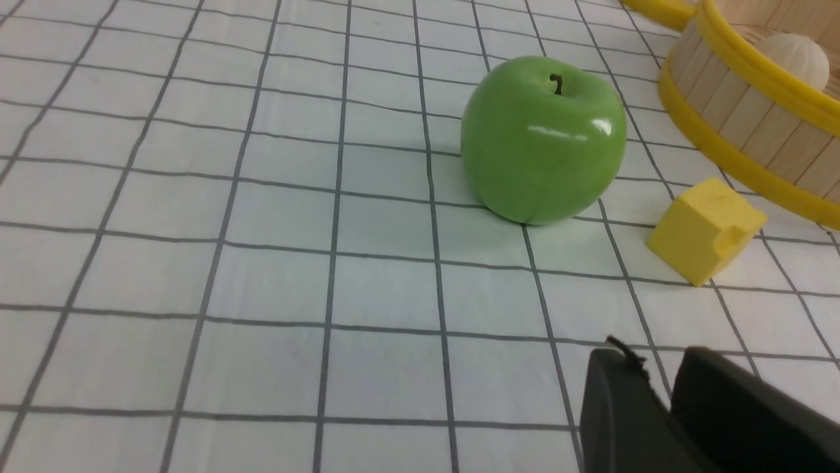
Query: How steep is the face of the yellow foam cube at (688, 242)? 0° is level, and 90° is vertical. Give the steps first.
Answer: Normal (right, down, forward): x=-0.74, y=0.30, z=-0.60
Up: x=0.21, y=-0.69, z=-0.70
Result: 87°.
